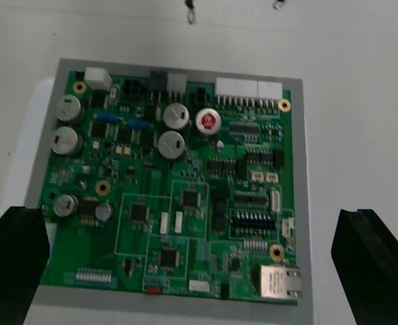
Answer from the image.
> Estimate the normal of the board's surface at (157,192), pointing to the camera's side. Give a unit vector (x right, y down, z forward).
[0.04, -0.06, -1.00]
